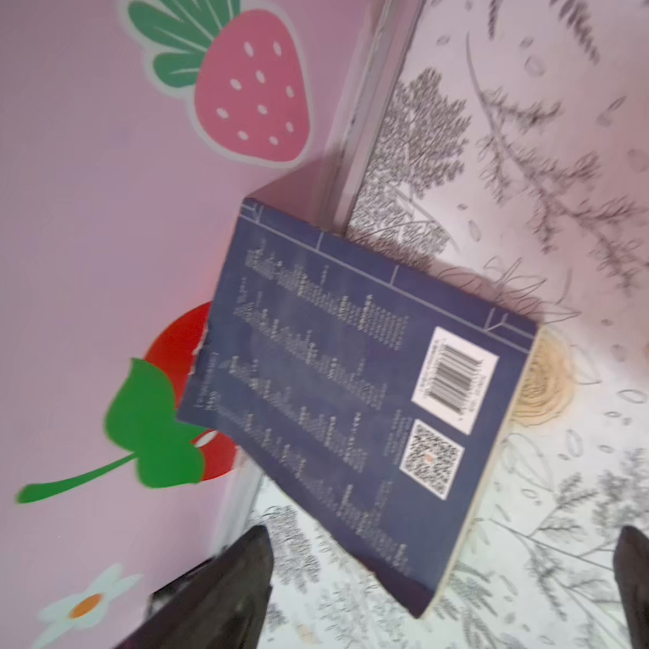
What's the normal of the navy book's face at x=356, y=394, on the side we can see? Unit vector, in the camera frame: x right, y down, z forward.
[-0.71, 0.03, -0.70]
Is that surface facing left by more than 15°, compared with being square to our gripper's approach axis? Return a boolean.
True
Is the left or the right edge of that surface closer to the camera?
Right.
